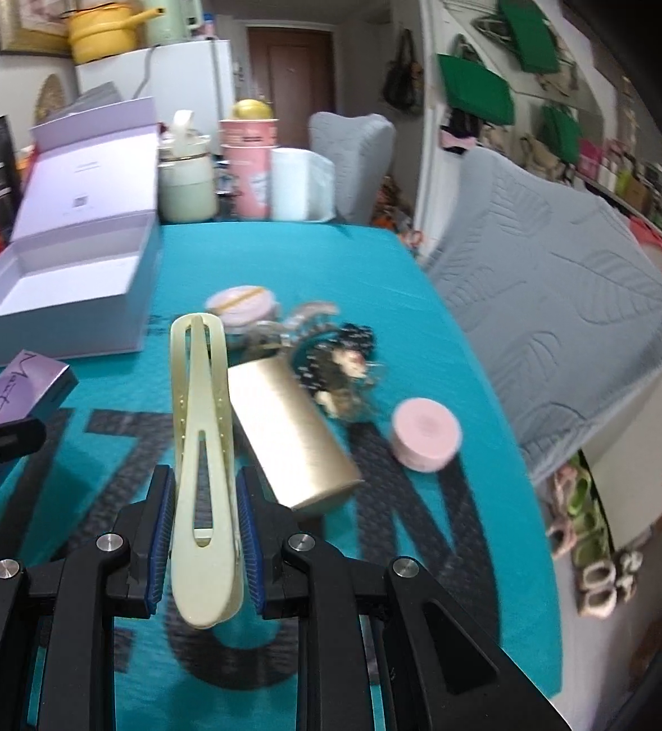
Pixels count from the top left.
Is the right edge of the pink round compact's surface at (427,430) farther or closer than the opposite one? farther
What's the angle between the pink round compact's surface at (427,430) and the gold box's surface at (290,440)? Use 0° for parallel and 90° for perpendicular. 3 degrees
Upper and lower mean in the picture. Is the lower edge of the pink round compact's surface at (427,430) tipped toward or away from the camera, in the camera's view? toward the camera
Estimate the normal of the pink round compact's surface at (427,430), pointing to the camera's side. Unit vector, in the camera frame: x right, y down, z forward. (0.10, -0.73, -0.68)
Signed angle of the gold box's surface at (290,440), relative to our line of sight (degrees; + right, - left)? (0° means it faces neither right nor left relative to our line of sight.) 7
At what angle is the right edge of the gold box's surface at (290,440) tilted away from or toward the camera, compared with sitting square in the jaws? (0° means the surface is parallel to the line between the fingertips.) toward the camera by 5 degrees
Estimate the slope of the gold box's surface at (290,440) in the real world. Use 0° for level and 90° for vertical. 1 degree
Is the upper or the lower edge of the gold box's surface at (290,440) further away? the upper edge
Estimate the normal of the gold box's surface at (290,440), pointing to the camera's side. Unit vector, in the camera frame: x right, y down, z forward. (0.16, -0.73, -0.66)
